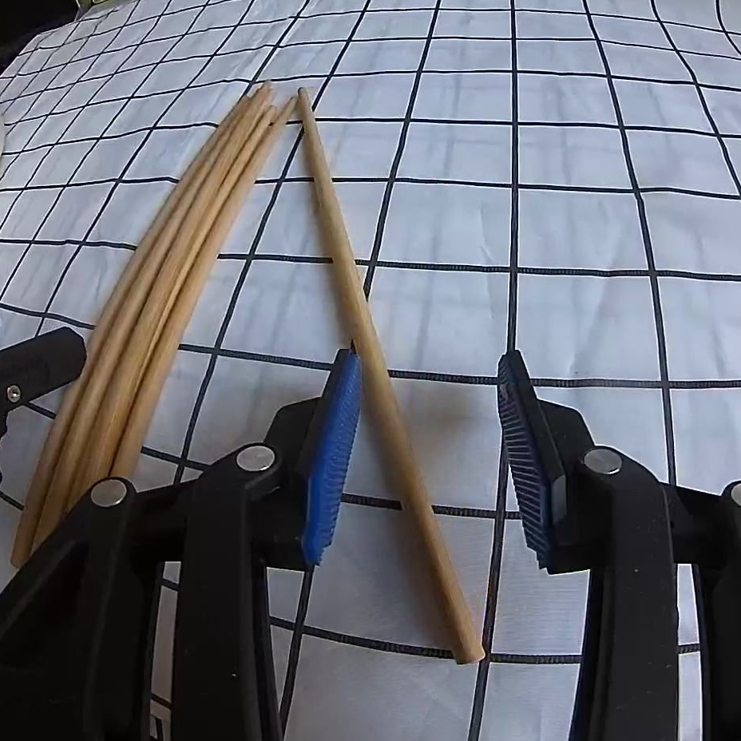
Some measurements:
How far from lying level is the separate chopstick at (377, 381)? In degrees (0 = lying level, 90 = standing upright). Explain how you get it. Ends: lower (475, 661); upper (299, 90)
Axis, upper to lower (right, down, forward): (0.25, 0.86, -0.44)
Up: (-0.19, -0.40, -0.90)
Result: 0 degrees
